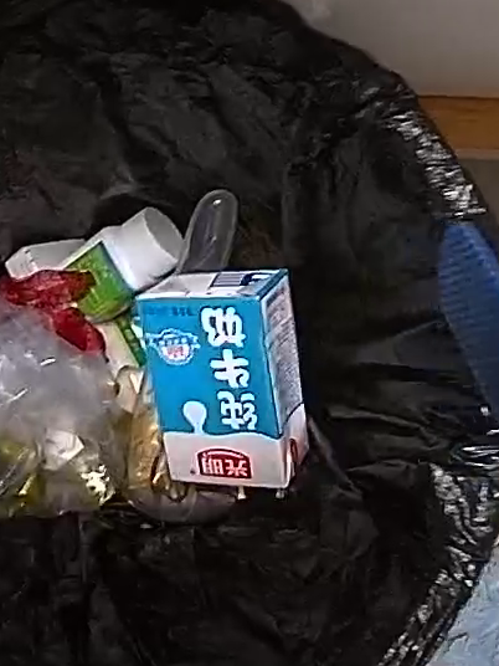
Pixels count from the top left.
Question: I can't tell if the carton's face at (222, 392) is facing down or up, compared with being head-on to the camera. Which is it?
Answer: Down.

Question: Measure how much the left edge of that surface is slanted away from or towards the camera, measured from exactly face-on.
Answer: Away by 19°.

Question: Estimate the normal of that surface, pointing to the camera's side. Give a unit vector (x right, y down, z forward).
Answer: [-0.26, 0.38, -0.89]

